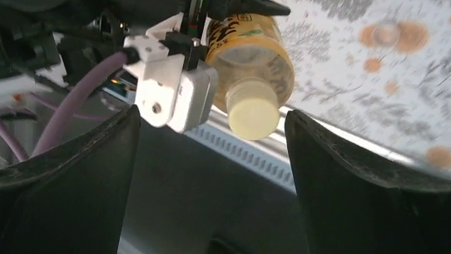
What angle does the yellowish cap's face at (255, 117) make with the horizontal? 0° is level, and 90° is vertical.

24°

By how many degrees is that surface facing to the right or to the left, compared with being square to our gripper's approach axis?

7° left

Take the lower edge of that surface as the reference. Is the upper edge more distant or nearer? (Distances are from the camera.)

nearer

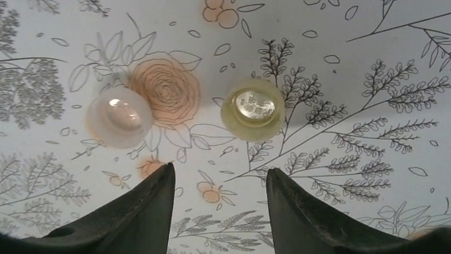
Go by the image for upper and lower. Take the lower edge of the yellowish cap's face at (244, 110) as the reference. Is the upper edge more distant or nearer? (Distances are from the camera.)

nearer

